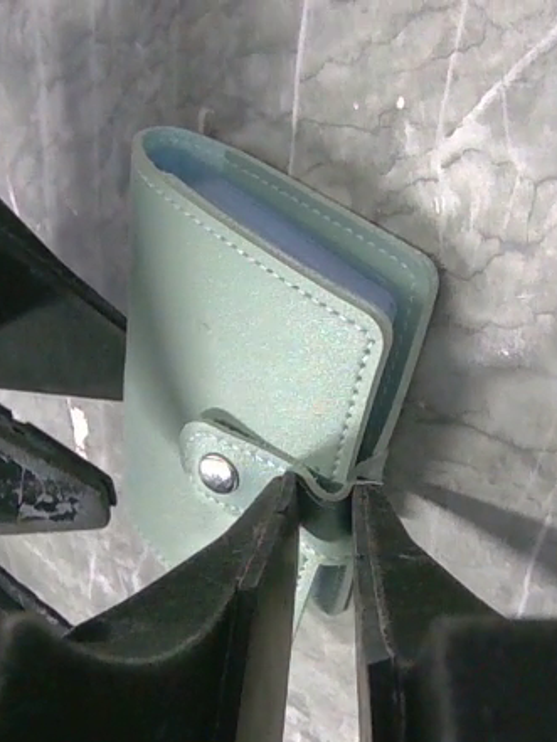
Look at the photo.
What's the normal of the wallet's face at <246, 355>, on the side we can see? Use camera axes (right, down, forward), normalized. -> (-0.66, 0.33, -0.68)
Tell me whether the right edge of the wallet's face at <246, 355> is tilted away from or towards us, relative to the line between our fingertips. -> Towards
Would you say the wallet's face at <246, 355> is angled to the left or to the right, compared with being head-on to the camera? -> Left
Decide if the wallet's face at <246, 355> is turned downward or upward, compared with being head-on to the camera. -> Down
